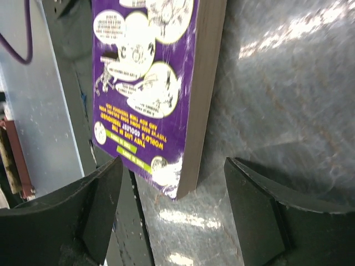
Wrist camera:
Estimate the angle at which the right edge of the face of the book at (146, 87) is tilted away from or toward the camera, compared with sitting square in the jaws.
44° toward
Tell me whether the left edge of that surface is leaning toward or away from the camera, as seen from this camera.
away
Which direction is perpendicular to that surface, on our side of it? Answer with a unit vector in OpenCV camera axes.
x=-0.68, y=0.17, z=-0.71
